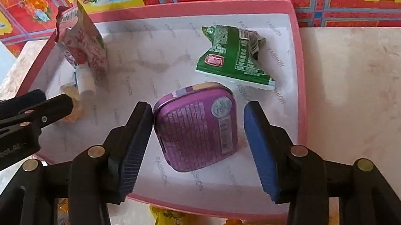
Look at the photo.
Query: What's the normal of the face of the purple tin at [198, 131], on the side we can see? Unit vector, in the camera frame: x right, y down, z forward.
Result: (0.20, 0.57, -0.80)
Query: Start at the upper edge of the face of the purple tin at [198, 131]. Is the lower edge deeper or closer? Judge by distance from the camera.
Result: Deeper
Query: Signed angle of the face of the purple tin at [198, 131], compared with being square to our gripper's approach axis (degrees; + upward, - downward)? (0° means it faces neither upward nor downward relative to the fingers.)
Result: -5
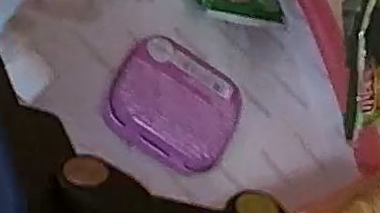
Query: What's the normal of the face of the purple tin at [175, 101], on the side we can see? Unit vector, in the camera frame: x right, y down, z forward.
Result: (0.47, -0.36, -0.81)
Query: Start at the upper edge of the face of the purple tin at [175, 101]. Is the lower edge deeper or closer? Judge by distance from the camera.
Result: Closer
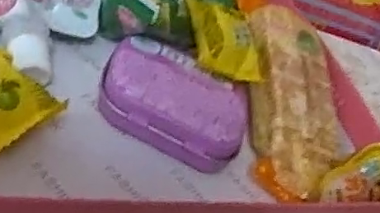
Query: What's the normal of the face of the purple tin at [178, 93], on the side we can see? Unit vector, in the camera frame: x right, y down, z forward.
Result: (0.41, -0.66, -0.63)
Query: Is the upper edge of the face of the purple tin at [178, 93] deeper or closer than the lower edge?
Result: Deeper
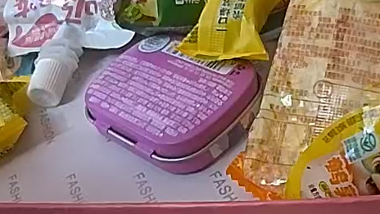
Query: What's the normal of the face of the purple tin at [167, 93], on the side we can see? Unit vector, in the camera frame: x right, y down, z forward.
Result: (-0.24, -0.70, -0.67)
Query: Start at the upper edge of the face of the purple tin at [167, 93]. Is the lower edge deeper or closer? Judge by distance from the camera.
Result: Closer
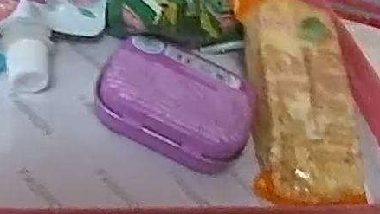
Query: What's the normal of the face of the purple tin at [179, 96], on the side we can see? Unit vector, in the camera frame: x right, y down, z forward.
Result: (0.35, -0.66, -0.67)
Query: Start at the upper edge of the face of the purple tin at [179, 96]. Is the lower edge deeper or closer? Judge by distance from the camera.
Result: Closer
